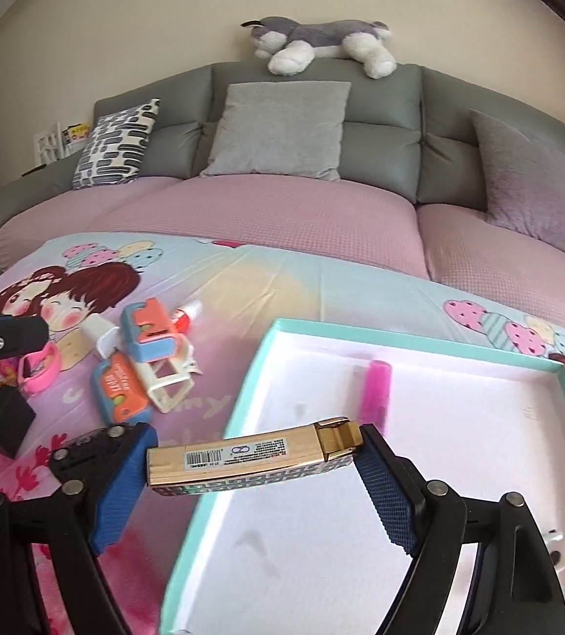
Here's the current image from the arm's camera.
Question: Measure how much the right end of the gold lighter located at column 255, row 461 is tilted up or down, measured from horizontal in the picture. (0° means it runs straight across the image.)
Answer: 10 degrees up

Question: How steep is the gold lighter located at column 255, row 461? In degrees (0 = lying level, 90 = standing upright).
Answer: 1 degree

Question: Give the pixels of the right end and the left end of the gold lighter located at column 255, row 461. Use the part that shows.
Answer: column 362, row 436 and column 147, row 476

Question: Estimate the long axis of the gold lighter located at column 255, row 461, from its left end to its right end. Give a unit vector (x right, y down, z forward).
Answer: (0.97, -0.15, 0.21)

